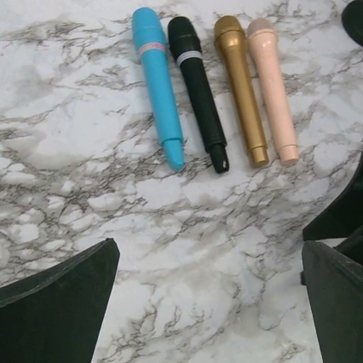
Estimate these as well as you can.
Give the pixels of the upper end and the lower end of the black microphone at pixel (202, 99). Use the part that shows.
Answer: (176, 17) and (225, 172)
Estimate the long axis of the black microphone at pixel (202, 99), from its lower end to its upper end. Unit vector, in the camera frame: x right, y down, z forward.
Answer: (-0.26, -0.93, 0.27)
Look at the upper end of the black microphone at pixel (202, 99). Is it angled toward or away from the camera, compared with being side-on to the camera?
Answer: away
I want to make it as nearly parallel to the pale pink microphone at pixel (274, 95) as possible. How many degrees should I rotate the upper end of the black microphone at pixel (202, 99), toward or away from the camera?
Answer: turn it 2° away from the camera
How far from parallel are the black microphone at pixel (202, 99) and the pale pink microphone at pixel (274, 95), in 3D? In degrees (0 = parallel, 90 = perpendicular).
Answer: 7°
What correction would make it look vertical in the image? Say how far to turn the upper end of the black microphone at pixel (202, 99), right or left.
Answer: turn it 17° right
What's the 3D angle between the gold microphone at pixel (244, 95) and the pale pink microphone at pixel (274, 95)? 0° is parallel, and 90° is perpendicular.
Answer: 1°
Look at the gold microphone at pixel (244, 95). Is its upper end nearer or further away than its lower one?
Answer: further away
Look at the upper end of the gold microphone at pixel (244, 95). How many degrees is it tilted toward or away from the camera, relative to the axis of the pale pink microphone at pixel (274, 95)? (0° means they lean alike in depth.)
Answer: 0°
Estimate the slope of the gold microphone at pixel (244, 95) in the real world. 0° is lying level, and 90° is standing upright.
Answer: 3°
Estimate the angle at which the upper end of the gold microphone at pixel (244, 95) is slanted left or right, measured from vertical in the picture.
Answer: 13° left
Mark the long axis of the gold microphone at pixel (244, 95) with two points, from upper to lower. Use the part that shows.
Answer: (225, 16) and (260, 166)
